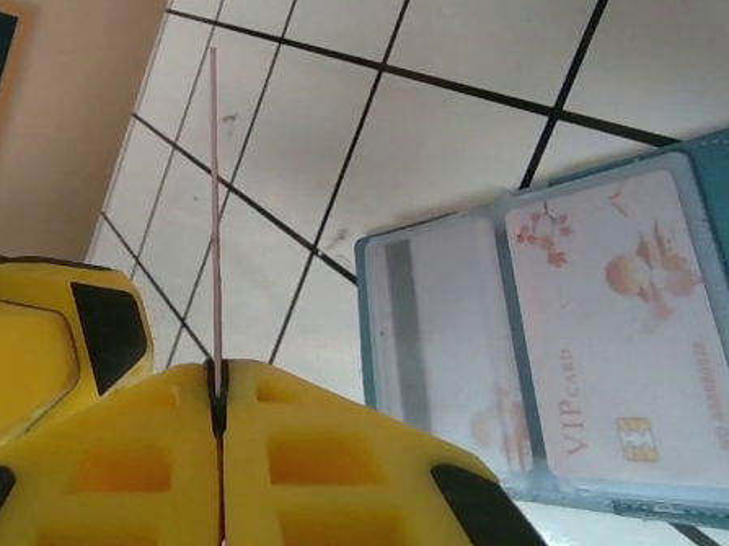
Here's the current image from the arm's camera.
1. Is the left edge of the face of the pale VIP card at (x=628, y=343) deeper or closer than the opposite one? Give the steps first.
Normal (right, down, forward): x=-0.71, y=-0.12, z=-0.70
Result: Deeper
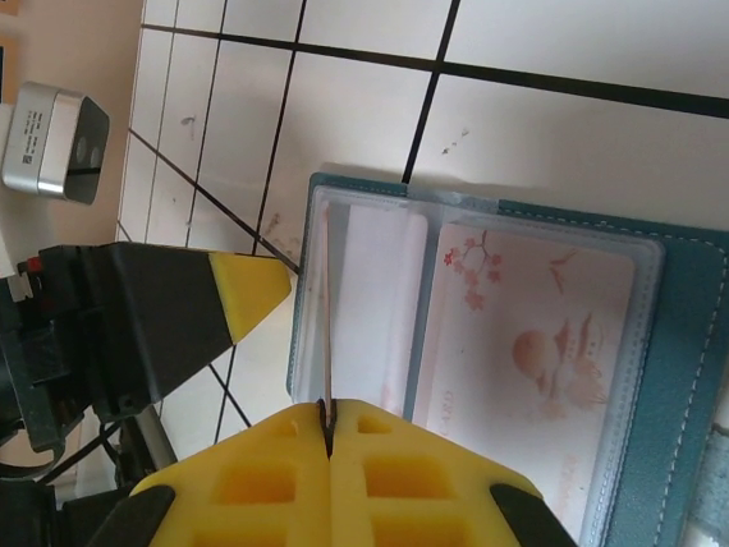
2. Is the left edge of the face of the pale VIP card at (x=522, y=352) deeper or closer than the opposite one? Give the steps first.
Normal (right, down, forward): x=-0.74, y=0.01, z=-0.67
Result: Deeper
